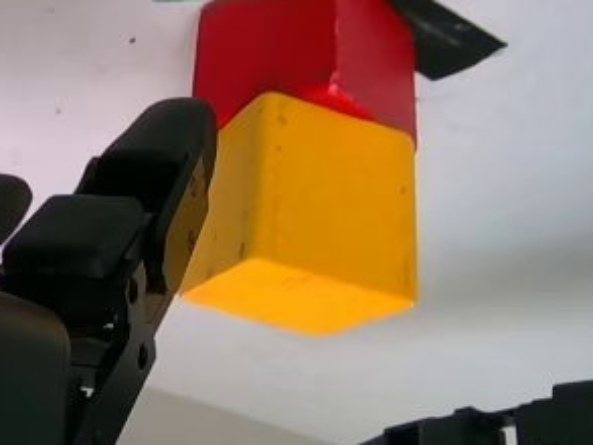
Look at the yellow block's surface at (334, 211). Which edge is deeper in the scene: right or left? The right edge
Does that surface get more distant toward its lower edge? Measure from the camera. No
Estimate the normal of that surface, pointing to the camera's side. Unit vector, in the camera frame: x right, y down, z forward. (0.50, -0.28, -0.82)
